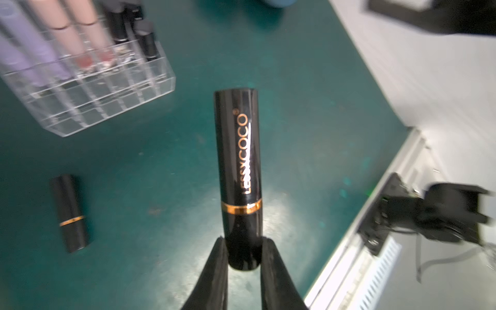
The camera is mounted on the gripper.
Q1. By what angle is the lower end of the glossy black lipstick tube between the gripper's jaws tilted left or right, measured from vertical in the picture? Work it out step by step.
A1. Ends: lower (246, 270); upper (234, 88)
Result: Right by 4°

